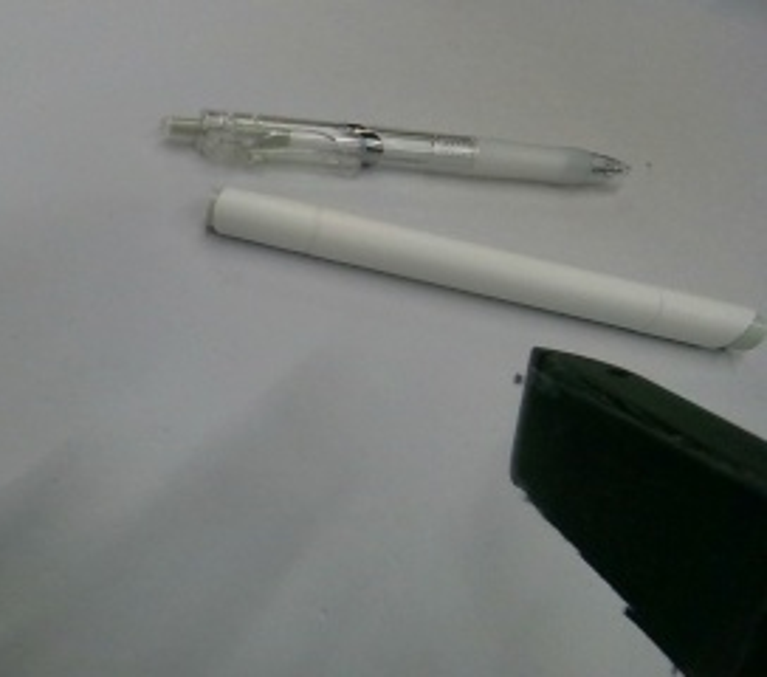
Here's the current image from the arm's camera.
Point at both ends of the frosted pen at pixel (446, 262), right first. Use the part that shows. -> (765, 334) and (211, 209)
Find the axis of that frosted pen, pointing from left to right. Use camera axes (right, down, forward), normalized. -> [0.93, 0.23, 0.28]
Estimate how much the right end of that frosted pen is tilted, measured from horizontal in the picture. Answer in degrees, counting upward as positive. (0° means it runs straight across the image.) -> -13
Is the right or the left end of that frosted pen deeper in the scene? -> The right end.
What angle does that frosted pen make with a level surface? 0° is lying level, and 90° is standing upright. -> 0°.
